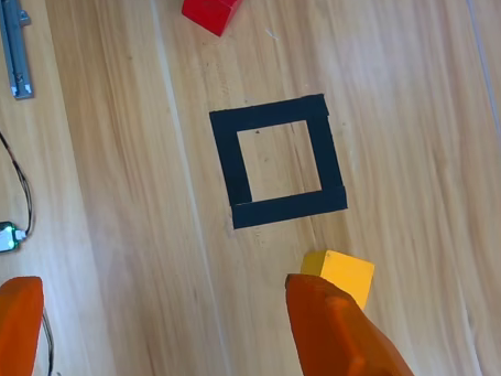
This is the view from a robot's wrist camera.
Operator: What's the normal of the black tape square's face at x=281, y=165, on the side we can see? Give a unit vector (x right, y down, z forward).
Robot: [0.29, -0.21, -0.93]
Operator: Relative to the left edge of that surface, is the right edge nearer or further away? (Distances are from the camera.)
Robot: further away
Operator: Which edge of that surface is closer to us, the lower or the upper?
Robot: lower
